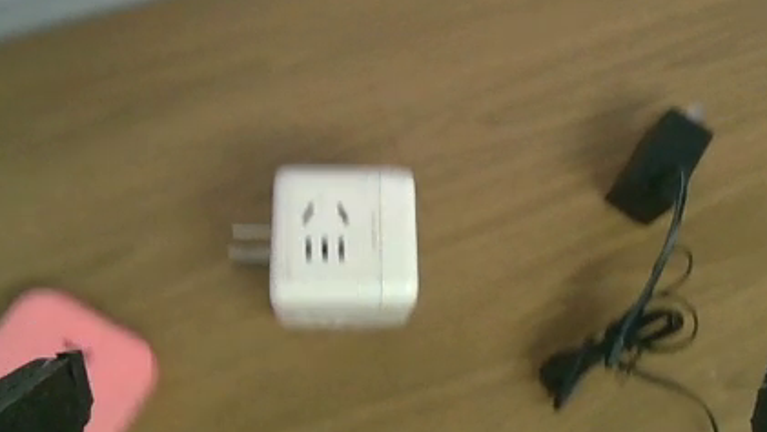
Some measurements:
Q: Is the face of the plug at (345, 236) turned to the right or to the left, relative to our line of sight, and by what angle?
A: 2 degrees right
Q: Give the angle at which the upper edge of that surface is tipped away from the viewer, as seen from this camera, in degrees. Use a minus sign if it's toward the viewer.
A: 15
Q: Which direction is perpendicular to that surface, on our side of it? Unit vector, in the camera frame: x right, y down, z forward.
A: (0.08, -0.29, -0.95)
